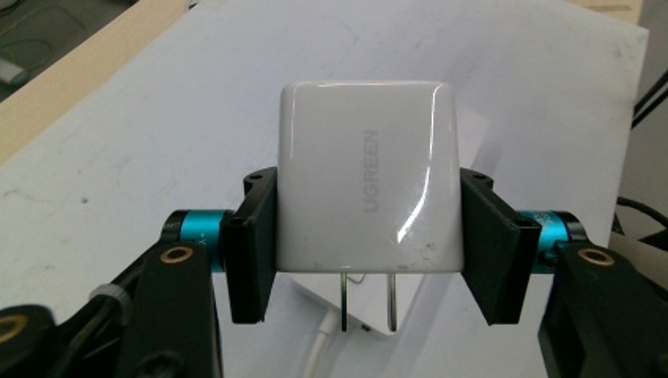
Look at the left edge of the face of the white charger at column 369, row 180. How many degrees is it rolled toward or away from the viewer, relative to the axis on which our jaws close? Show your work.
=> Normal (right, down, forward): x=-0.07, y=-0.09, z=-0.99
Line between the fingertips: x=1.00, y=0.00, z=0.00
Result: 4 degrees away from the viewer
